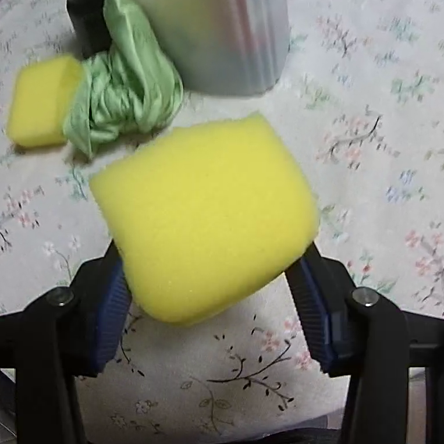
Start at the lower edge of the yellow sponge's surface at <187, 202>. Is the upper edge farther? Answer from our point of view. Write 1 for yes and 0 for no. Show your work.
Normal (right, down, forward): [-0.08, -0.45, -0.89]
Result: 1
